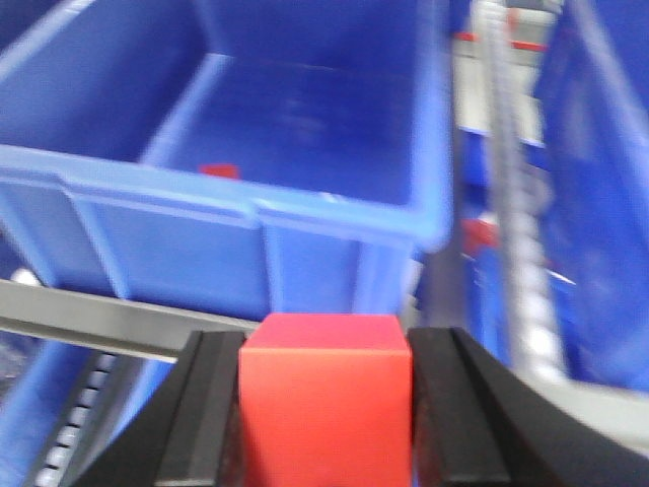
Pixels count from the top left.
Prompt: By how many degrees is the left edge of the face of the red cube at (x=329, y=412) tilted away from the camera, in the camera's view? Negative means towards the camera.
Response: -2

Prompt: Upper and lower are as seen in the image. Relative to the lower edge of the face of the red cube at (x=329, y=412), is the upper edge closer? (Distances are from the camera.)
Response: Yes.

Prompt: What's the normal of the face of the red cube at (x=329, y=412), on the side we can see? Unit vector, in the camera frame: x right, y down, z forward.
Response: (0.02, 0.20, -0.98)

